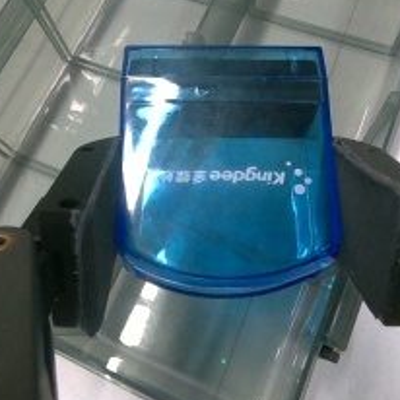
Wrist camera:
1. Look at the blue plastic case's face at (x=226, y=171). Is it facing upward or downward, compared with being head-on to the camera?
Up.
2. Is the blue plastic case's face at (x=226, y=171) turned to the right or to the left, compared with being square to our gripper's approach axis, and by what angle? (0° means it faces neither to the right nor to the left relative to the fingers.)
Left by 2°.
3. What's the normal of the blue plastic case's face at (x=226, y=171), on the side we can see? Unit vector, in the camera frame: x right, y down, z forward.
[-0.02, -0.22, -0.98]
